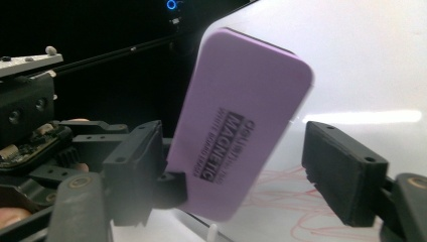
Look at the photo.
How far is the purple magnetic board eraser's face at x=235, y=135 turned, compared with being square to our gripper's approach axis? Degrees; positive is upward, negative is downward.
-1

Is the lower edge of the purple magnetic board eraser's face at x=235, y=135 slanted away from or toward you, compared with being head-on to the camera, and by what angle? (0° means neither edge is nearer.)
Away by 22 degrees.

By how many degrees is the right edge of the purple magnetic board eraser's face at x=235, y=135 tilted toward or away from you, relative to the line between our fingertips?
Toward by 10 degrees.

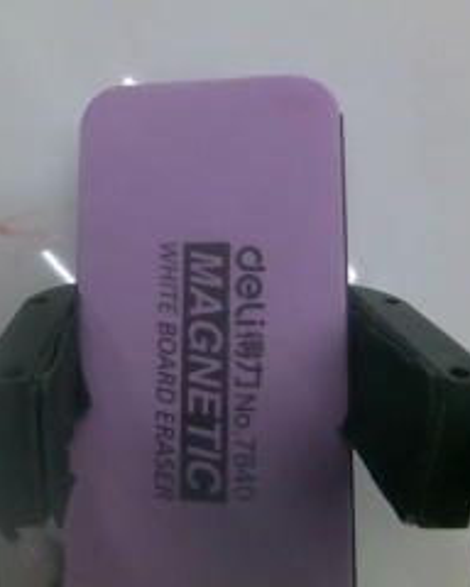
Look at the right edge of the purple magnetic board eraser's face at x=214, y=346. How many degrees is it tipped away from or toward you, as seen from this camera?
Toward by 2 degrees.

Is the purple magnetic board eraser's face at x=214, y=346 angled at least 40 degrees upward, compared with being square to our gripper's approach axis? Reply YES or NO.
NO

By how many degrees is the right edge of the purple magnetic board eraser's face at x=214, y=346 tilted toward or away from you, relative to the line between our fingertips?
Toward by 8 degrees.

